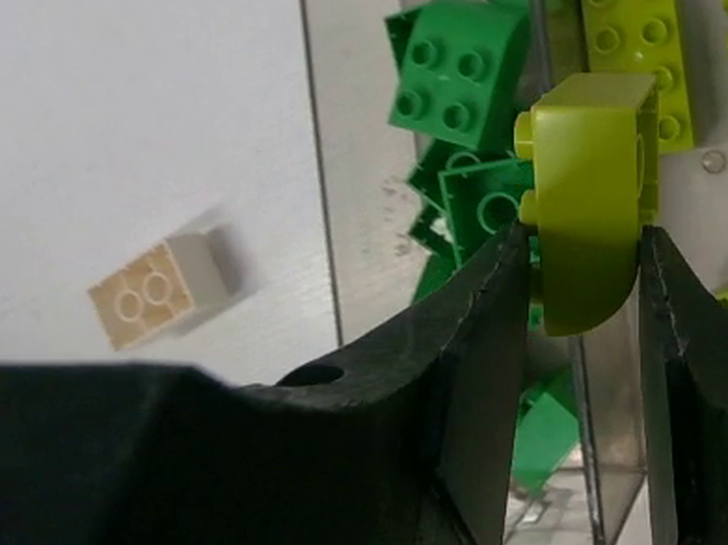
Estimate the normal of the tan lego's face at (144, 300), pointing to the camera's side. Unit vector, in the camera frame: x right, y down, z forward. [-0.49, 0.20, -0.85]
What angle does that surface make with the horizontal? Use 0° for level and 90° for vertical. 4°.
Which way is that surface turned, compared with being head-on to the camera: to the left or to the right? To the left.
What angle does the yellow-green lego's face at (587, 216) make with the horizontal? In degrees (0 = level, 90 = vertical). 20°.
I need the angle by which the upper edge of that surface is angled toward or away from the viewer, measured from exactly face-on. 22° toward the viewer.
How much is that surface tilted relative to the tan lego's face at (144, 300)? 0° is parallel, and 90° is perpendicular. 16°.
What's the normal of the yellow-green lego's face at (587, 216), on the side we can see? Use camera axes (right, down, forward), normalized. [-0.35, 0.44, -0.83]
